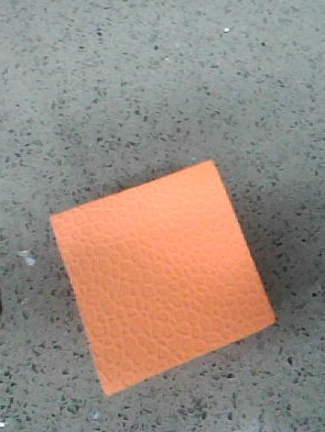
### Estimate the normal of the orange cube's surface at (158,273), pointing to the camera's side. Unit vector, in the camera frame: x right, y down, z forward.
x=0.01, y=-0.18, z=-0.98

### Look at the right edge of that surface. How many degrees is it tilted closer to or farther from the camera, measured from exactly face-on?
0 deg.

